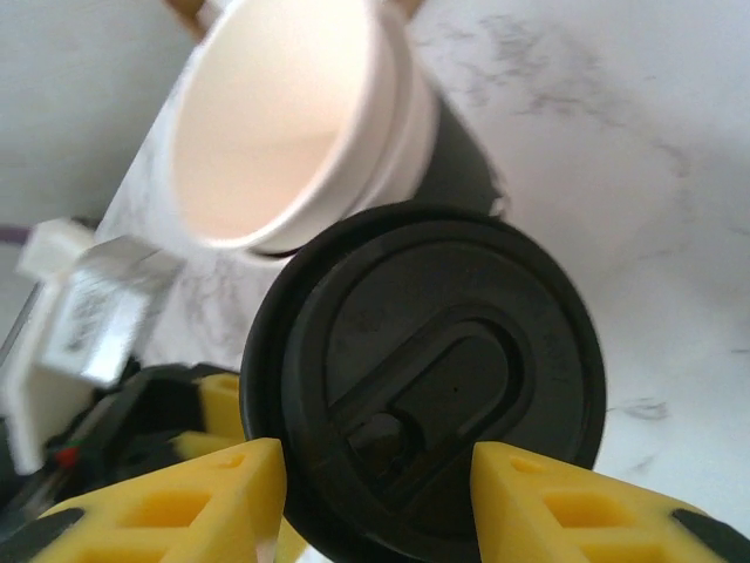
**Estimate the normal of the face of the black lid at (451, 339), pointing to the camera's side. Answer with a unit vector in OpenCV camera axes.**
[0.23, -0.09, -0.97]

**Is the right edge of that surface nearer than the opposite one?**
no

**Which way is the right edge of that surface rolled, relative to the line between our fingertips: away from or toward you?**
away from me

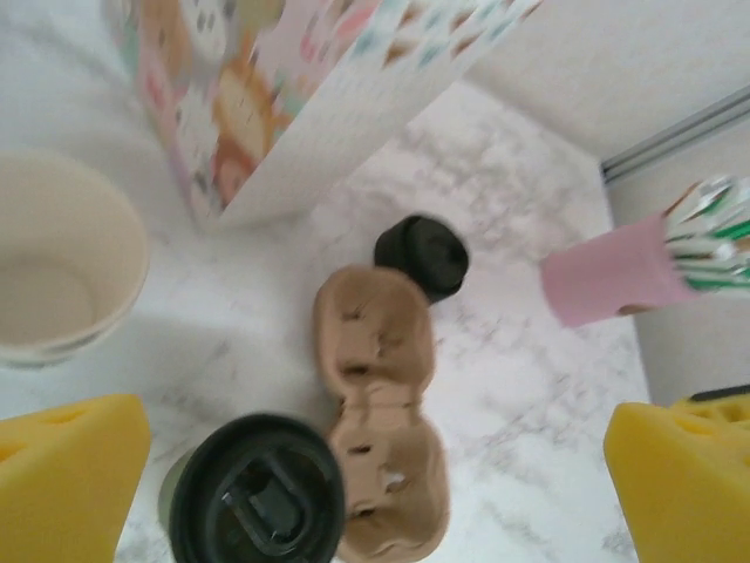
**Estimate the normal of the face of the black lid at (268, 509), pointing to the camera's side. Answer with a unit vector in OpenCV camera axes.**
[0.58, -0.23, -0.79]

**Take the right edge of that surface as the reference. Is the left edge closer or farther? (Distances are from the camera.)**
closer

